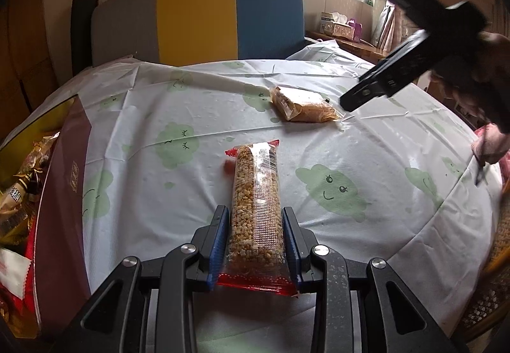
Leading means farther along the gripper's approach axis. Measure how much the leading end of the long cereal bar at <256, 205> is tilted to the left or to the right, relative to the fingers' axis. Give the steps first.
Ends: upper <255, 143>; lower <256, 267>
Axis, lower to upper (right, down, forward): [0.00, -0.73, 0.68]
Fingers: [-0.02, -0.34, 0.94]
Result: To the right by 1°
